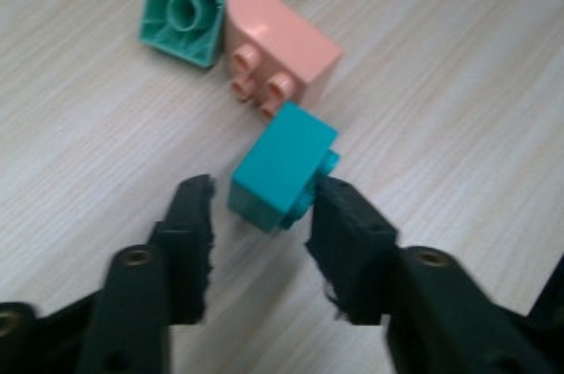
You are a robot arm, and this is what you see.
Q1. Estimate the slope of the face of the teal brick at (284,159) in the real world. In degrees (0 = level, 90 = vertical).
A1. 2 degrees

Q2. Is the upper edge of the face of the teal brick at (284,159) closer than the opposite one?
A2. no

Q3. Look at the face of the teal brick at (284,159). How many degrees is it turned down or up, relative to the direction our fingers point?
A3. up by 35 degrees

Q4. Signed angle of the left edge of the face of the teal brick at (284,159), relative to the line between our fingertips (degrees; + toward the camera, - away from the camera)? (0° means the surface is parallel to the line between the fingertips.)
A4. 4

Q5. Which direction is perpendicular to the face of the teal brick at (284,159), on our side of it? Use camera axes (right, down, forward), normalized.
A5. (0.21, -0.31, -0.93)

